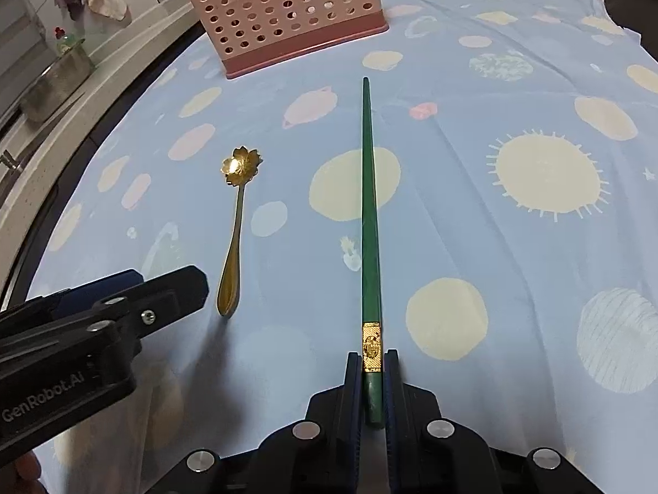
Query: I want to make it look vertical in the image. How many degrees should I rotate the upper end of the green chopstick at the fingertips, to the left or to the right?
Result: turn it right by 1 degree
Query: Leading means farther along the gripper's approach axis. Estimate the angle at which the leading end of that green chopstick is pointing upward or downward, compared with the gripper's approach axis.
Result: up by 45 degrees
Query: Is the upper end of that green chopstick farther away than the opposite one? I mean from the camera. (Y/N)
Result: Y
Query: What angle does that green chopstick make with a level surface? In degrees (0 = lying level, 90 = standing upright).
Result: 1 degree
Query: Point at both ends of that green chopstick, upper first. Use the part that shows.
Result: (366, 77) and (374, 429)
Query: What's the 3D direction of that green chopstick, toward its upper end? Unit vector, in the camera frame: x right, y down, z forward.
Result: [0.05, -0.81, 0.58]
